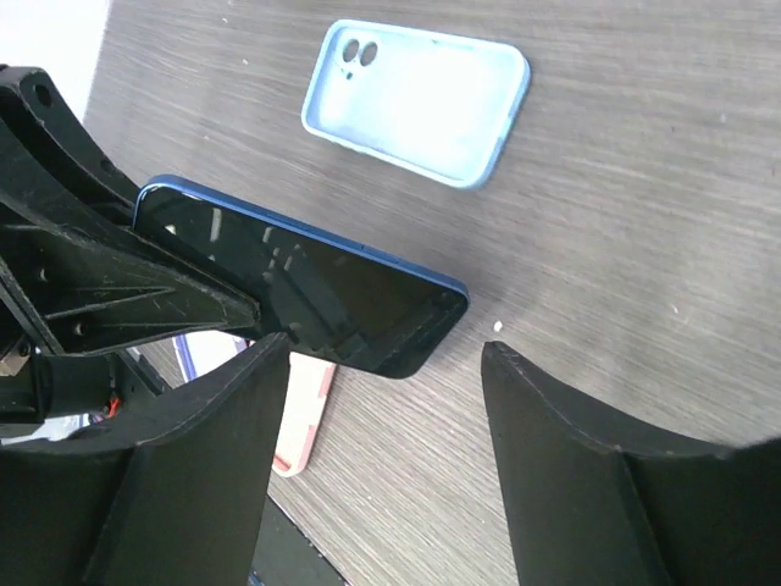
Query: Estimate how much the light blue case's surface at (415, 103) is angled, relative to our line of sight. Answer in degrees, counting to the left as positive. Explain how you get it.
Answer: Normal (right, down, forward): x=-0.59, y=-0.04, z=-0.81
Result: 36
